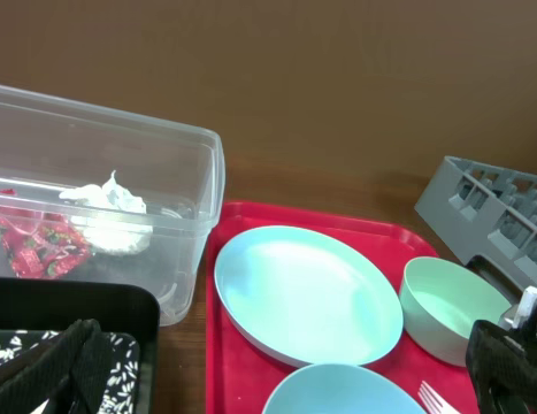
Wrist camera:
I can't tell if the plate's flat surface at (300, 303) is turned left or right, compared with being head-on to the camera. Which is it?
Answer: right
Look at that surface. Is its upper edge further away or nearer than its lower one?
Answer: further away
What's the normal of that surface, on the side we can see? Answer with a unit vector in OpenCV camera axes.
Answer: [0.25, -0.83, -0.49]
